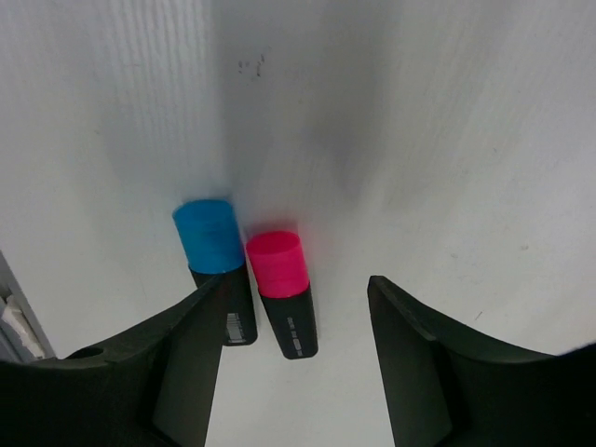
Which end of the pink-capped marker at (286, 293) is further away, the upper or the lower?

The lower end.

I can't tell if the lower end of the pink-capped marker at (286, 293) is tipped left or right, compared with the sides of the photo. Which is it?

Right.

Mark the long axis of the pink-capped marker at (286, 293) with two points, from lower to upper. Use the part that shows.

(303, 358) and (269, 231)

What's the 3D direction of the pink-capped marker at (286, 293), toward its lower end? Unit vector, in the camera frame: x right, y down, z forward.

(0.14, 0.74, 0.66)

